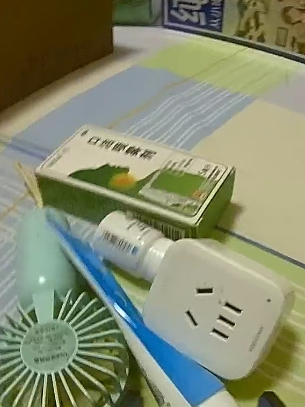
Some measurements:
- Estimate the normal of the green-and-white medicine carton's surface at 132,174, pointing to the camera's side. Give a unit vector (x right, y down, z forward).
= x=-0.07, y=-0.70, z=-0.71
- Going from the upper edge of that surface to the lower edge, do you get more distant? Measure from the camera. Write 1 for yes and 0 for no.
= 0
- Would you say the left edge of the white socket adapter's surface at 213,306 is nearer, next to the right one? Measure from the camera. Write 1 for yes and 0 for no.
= 0
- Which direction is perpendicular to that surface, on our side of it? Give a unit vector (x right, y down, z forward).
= x=-0.46, y=-0.15, z=-0.88
